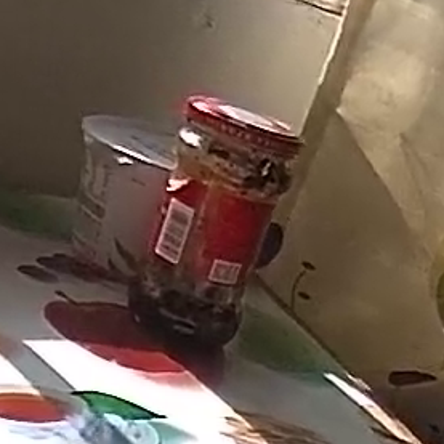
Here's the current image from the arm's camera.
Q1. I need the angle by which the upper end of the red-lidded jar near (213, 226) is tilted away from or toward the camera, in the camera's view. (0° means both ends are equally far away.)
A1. 16 degrees toward.

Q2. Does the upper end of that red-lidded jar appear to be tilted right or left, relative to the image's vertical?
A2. Right.

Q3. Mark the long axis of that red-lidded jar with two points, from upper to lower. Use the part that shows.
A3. (253, 111) and (171, 342)

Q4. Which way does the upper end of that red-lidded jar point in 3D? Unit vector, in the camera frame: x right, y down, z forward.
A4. x=0.34, y=-0.90, z=-0.26

